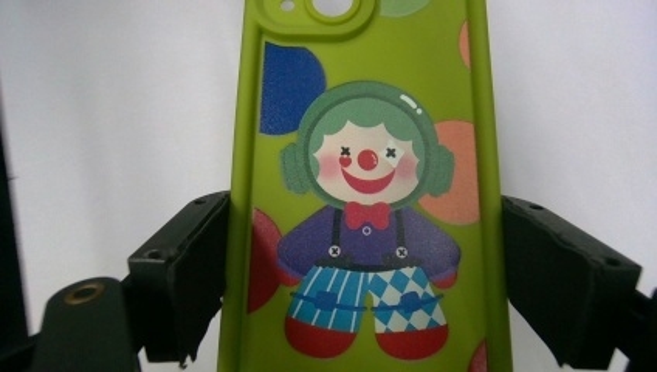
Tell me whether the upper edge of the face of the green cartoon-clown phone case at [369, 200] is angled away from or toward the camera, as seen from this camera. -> Away from the camera
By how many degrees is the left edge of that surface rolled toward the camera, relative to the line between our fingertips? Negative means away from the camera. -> -2
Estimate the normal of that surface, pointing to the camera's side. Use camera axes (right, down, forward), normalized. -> x=-0.02, y=-0.20, z=-0.98
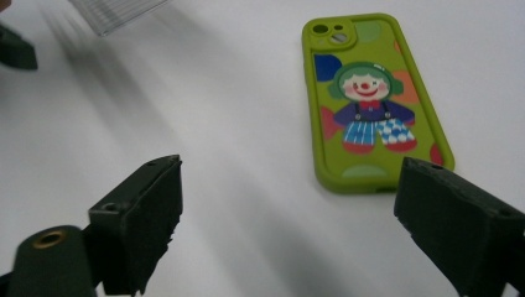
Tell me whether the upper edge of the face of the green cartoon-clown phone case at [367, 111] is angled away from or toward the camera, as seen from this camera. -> Away from the camera
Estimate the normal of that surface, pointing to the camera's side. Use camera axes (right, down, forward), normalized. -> x=-0.12, y=-0.49, z=-0.86
